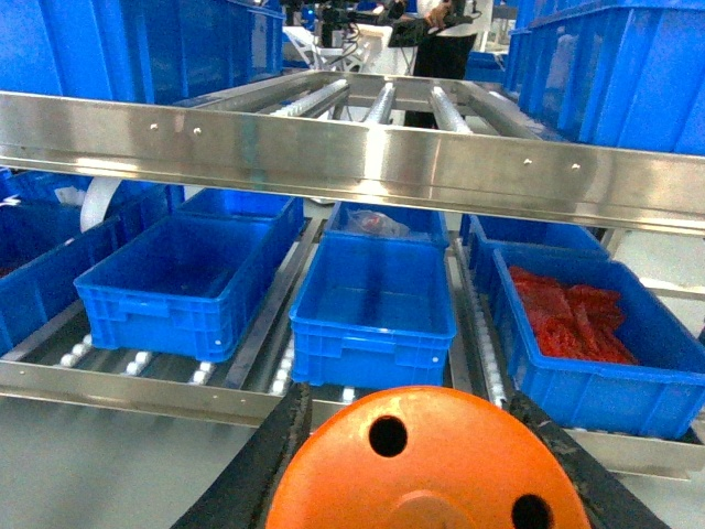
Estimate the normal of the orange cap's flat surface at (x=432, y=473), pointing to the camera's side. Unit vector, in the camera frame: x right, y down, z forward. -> (-0.04, -0.54, -0.84)
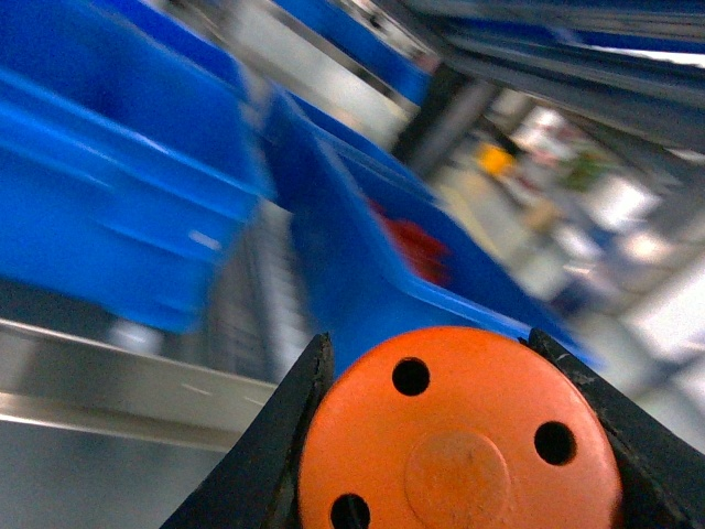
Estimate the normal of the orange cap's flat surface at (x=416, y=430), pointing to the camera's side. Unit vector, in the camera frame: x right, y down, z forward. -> (-0.14, -0.36, -0.92)
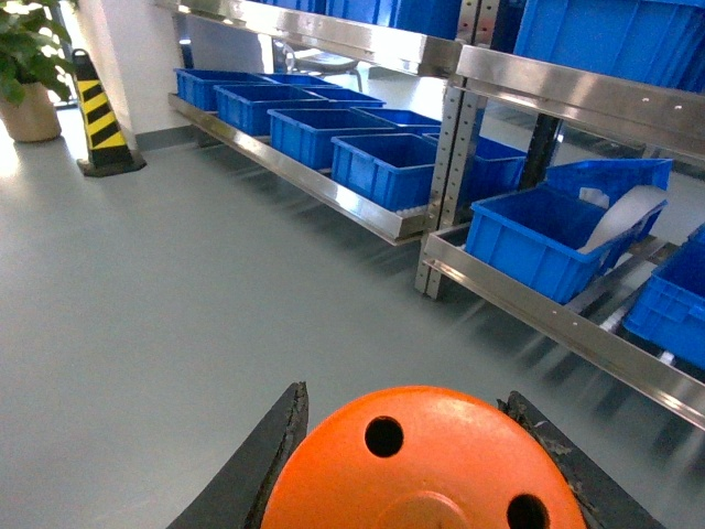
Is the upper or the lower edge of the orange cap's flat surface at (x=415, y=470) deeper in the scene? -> The upper edge.
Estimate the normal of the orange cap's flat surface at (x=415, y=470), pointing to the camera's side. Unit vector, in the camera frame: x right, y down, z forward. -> (-0.05, -0.63, -0.78)
